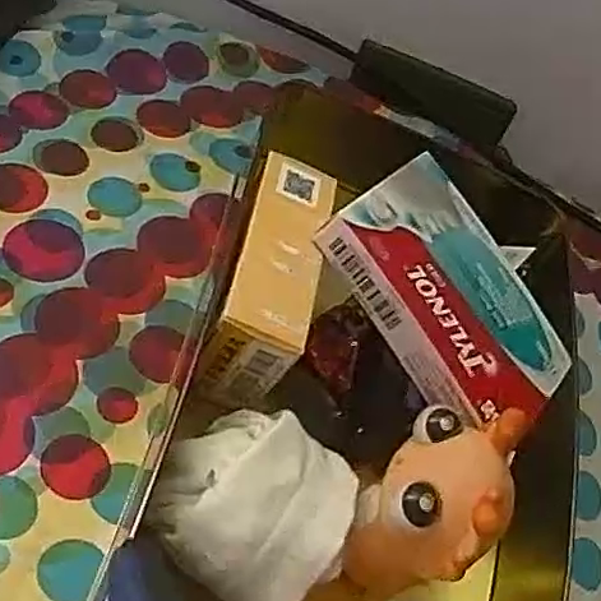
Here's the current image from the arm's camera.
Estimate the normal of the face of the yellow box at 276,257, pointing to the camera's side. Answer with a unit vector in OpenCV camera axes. (0.39, -0.53, -0.75)
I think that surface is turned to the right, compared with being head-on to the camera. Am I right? Yep.
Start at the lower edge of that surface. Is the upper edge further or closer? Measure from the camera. Further.
